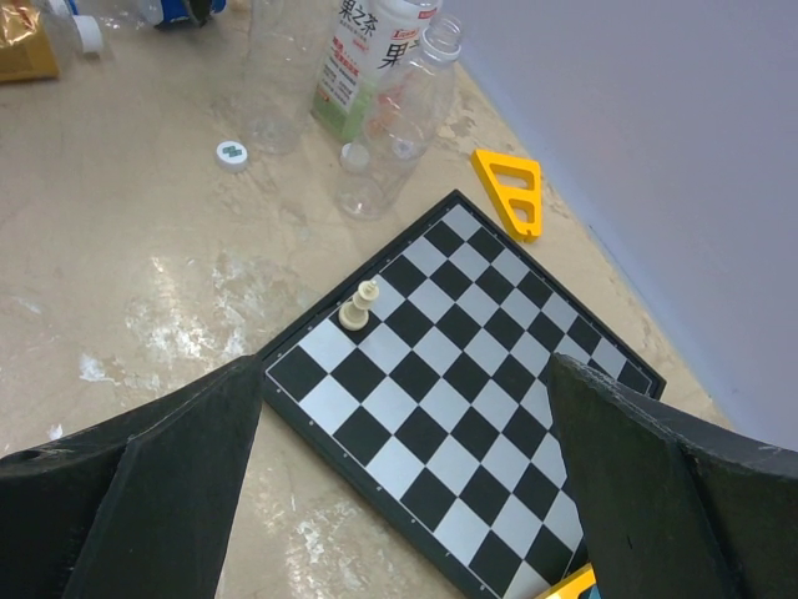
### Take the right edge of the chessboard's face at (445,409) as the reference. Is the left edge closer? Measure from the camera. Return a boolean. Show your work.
Normal (right, down, forward): (0.34, -0.46, -0.82)
Result: True

